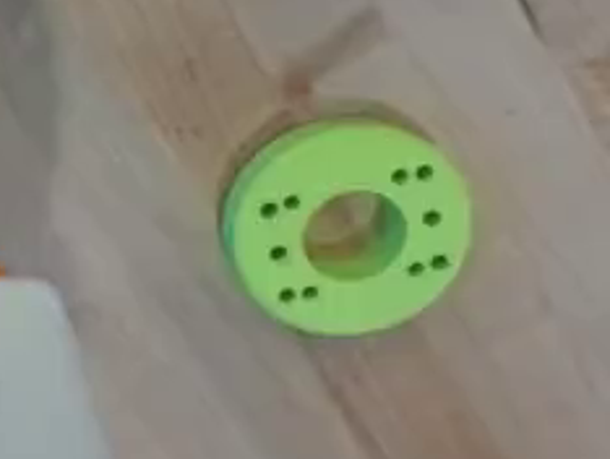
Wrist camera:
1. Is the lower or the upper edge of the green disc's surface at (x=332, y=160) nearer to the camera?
Upper.
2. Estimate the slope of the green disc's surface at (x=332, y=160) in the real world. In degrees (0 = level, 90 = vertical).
1°.
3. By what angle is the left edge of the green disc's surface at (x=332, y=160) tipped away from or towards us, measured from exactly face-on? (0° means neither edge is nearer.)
Towards by 23°.
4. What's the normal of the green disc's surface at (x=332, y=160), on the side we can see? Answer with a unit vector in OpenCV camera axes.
x=0.35, y=0.34, z=-0.87
